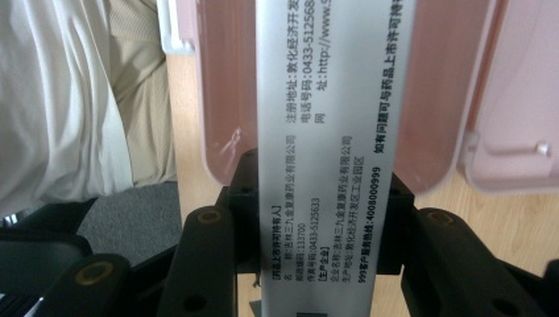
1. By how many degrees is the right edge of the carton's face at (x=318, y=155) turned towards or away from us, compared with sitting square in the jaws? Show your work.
Normal (right, down, forward): [-0.04, 0.33, -0.94]
Line between the fingertips: [1.00, 0.01, 0.01]
Result: 3° towards us
